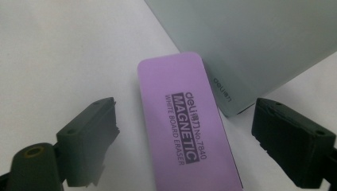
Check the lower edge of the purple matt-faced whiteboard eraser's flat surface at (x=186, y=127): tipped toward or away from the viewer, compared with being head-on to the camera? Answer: toward
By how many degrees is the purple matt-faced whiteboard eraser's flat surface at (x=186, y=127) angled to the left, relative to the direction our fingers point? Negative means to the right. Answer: 0
